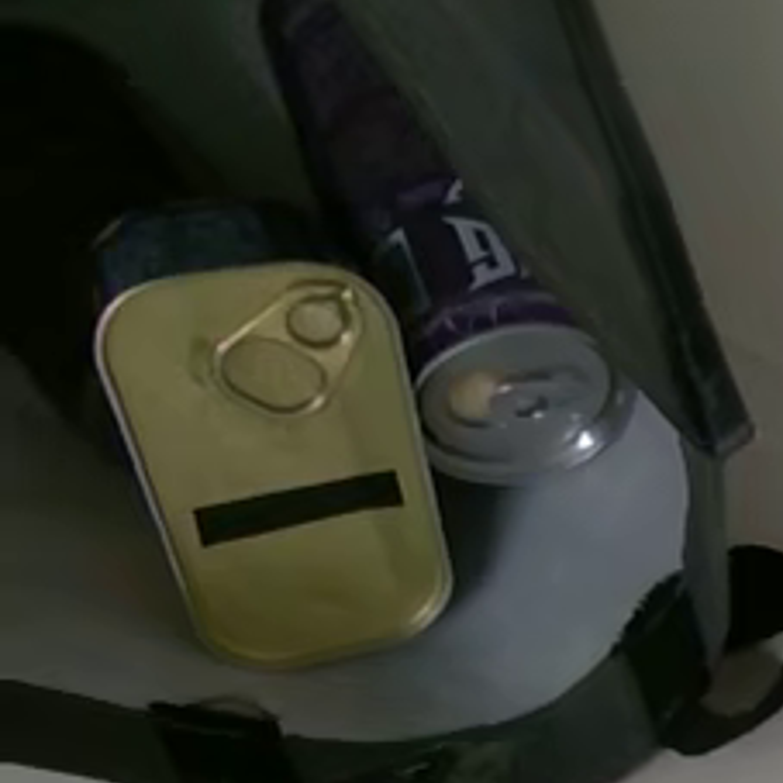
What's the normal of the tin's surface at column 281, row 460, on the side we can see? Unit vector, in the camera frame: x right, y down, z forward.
[0.15, 0.34, -0.93]
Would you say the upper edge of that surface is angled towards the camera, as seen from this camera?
yes
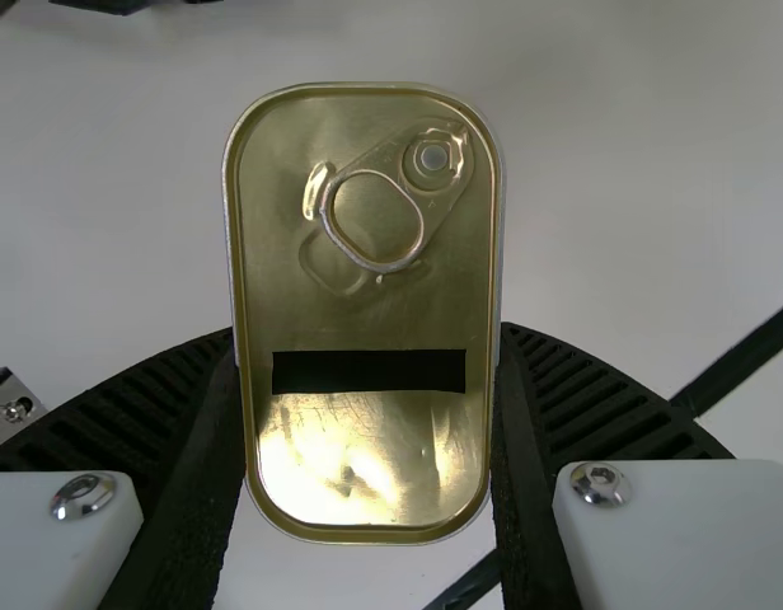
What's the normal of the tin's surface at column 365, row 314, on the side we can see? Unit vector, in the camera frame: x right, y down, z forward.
[-0.02, 0.17, -0.98]
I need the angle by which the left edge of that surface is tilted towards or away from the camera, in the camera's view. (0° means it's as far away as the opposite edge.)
away by 4°
